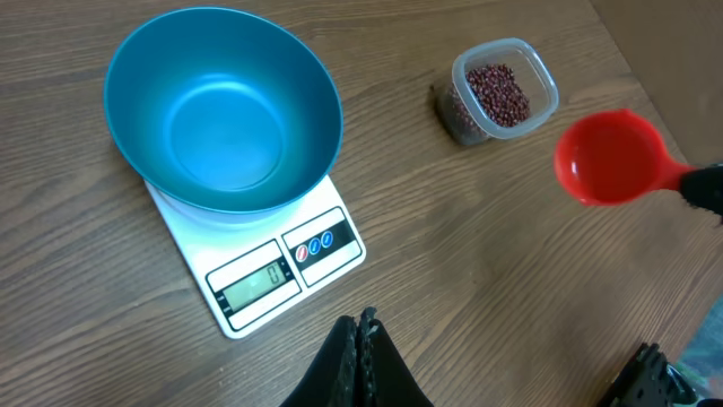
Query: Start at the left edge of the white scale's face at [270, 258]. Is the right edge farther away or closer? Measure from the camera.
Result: farther away
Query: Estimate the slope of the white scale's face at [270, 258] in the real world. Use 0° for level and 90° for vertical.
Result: 7 degrees
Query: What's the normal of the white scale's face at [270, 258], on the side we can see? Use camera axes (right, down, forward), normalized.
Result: (0.45, -0.17, -0.87)
